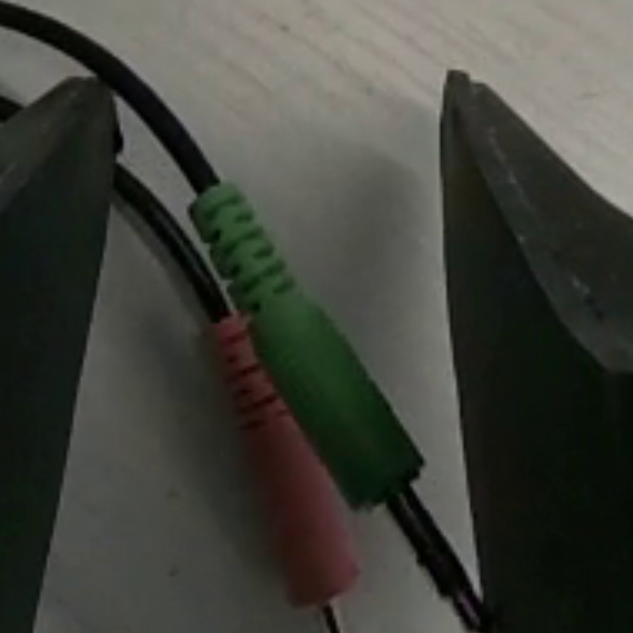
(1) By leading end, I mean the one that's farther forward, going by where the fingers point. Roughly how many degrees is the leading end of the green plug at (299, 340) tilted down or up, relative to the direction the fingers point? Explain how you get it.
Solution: Ends: upper (204, 191); lower (398, 497)
Axis, lower to upper (right, down, forward): x=-0.55, y=-0.83, z=0.04
Fingers: x=0.01, y=-0.91, z=0.41
Result: 22 degrees up
